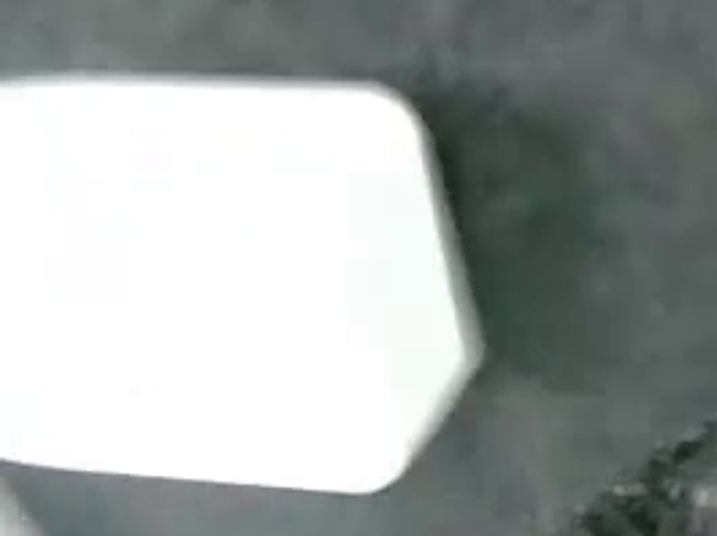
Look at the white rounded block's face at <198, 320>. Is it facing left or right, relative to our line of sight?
Left.
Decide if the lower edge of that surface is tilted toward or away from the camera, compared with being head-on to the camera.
Away from the camera.
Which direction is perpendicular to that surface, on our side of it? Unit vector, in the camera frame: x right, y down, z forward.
x=-0.35, y=0.34, z=-0.87
